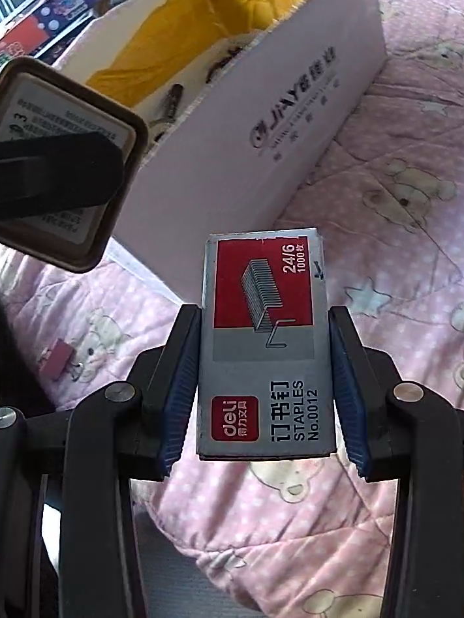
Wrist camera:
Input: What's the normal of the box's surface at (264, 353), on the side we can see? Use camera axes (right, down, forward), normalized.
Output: [-0.16, -0.33, -0.93]
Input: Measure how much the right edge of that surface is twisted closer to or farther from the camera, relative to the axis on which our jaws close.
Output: 6 degrees closer
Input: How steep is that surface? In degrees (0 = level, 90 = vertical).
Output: 13 degrees
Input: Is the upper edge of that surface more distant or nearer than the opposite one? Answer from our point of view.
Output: More distant
